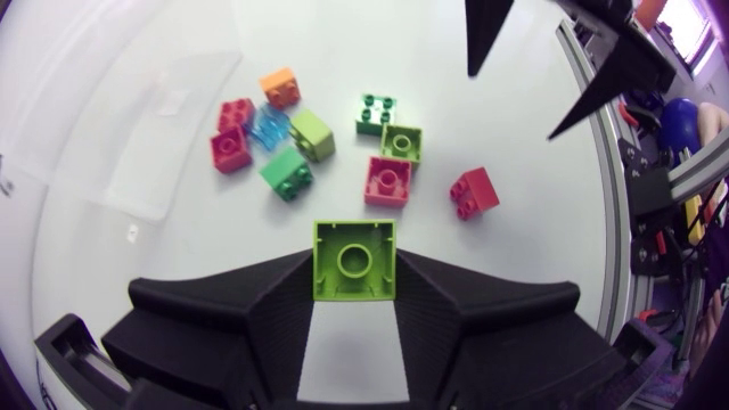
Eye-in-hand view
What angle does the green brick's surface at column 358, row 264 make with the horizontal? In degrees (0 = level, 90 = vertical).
8°
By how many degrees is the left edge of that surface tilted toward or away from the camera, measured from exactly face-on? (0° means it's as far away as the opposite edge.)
1° toward
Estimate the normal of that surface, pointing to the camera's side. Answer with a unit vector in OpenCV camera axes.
[0.05, -0.17, -0.98]
